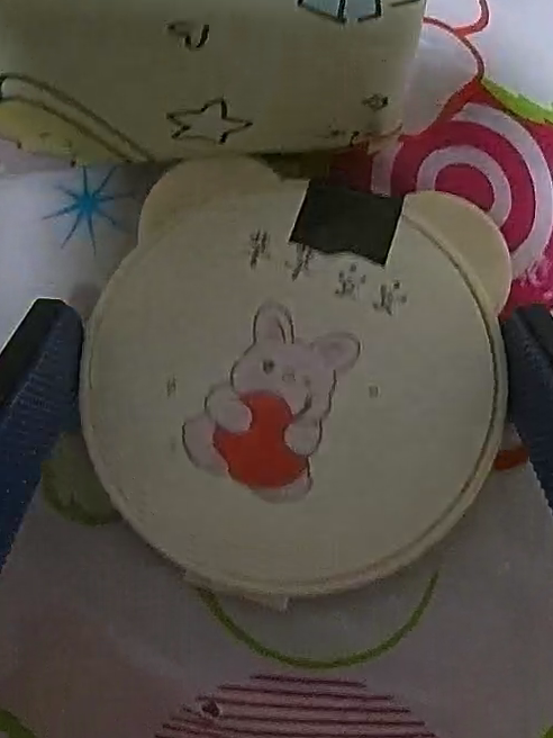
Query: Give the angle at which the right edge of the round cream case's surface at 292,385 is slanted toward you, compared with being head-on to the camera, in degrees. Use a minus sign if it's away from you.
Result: 2
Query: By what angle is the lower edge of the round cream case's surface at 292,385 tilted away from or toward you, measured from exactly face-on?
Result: Toward me by 7 degrees.
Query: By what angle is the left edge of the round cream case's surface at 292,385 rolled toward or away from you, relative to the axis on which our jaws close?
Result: Away from me by 3 degrees.
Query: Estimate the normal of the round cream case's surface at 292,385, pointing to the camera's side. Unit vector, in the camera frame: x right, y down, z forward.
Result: x=-0.06, y=-0.15, z=-0.99
